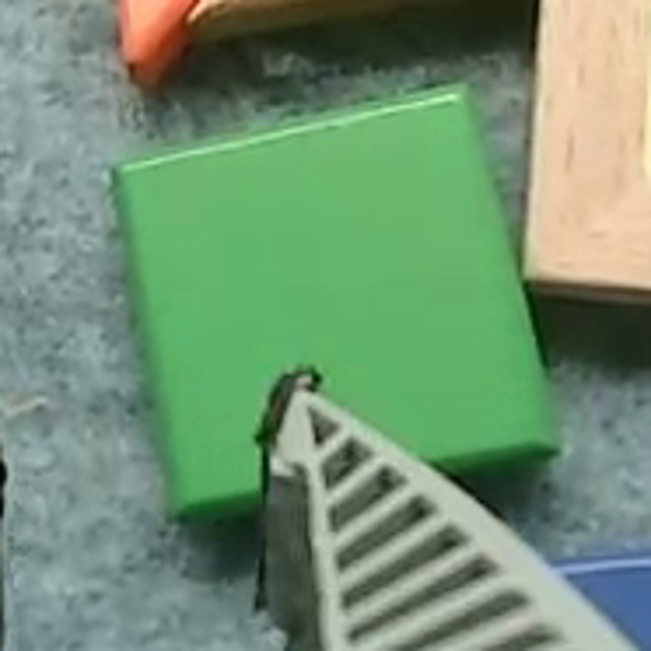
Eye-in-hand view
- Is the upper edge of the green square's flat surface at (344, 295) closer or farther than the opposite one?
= Farther.
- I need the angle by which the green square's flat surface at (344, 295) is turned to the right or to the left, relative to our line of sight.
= Left by 3 degrees.
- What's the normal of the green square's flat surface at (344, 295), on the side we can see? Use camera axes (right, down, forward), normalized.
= x=-0.06, y=-0.18, z=-0.98
